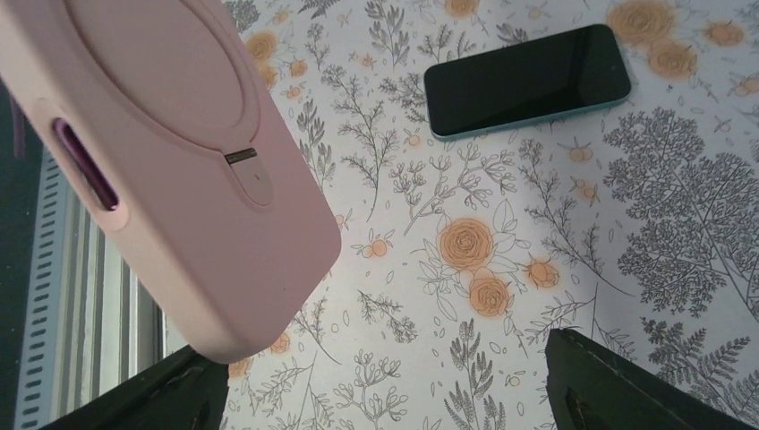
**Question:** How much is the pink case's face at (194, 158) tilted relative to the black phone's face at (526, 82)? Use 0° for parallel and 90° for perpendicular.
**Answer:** 80°

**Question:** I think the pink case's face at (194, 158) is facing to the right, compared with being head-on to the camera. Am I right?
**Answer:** yes

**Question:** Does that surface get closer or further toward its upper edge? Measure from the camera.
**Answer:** further

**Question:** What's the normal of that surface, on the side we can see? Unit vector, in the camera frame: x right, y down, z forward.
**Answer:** x=0.87, y=-0.34, z=-0.34

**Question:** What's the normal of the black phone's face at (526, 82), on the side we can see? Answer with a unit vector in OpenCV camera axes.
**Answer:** x=-0.28, y=-0.30, z=-0.91

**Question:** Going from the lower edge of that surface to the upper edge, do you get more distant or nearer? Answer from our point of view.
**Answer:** more distant

